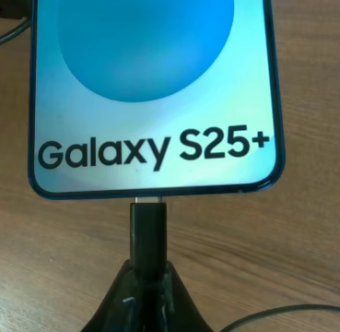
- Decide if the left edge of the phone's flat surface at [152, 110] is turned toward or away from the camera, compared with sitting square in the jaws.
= Away.
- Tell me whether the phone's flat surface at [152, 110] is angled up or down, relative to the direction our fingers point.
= Up.
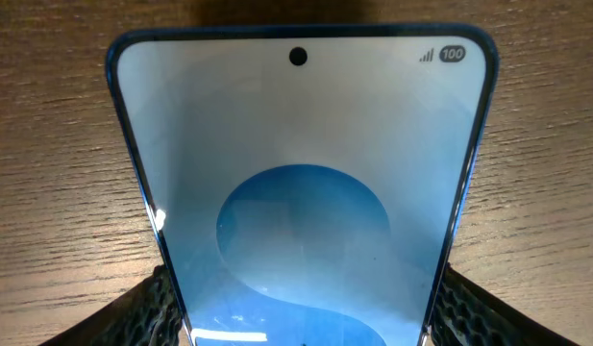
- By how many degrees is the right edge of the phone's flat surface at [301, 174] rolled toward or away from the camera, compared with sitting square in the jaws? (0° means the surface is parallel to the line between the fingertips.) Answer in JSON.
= {"direction": "toward", "degrees": 1}
